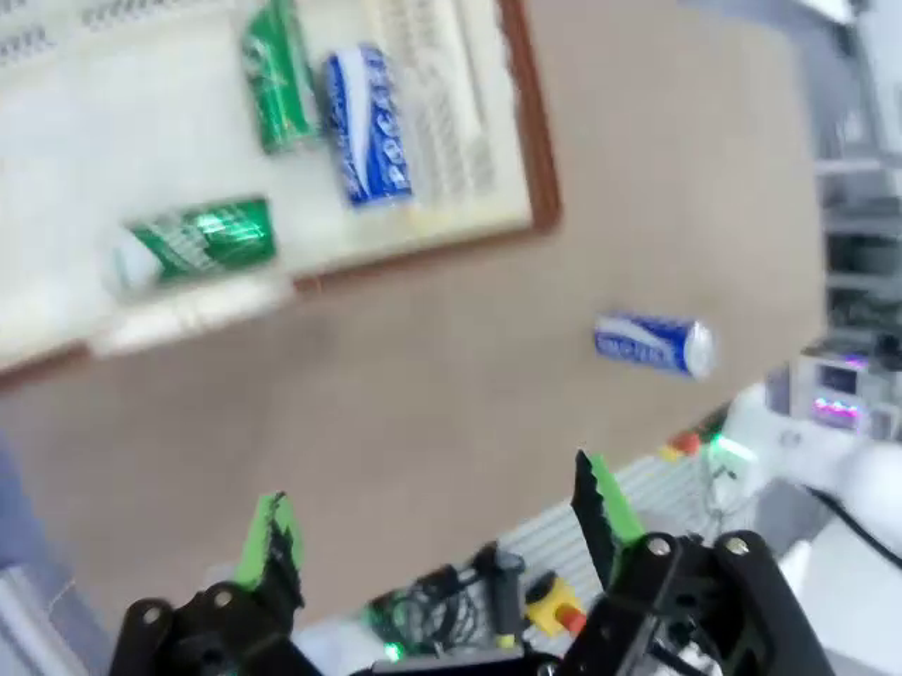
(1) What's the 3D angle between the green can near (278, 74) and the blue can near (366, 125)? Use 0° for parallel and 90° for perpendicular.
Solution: 1 deg
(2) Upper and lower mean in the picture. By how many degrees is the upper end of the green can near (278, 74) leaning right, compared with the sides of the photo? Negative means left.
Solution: -11
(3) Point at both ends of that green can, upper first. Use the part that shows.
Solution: (265, 1) and (294, 147)
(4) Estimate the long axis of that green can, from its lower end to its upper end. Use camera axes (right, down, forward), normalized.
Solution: (-0.22, -0.95, -0.24)
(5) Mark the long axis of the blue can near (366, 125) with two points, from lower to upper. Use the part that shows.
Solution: (382, 203) and (350, 48)
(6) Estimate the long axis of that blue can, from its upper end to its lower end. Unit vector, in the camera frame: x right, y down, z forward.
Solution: (0.20, 0.95, 0.23)
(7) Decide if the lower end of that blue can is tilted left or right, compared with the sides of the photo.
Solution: right
